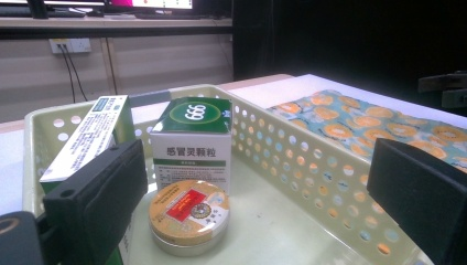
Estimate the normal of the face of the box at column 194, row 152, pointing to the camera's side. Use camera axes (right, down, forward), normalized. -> (0.02, 0.46, -0.89)
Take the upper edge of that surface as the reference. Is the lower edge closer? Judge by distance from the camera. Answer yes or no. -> no
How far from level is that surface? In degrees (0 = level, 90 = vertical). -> 89 degrees
